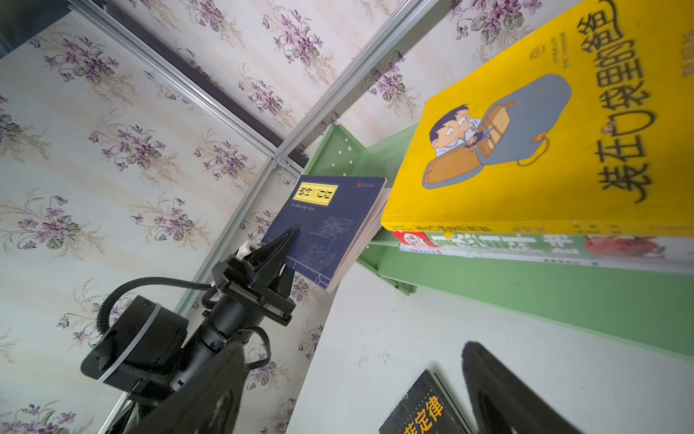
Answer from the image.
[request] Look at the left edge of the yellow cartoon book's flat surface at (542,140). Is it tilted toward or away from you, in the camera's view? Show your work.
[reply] Normal (right, down, forward): [-0.77, -0.46, -0.44]
Result: away from me
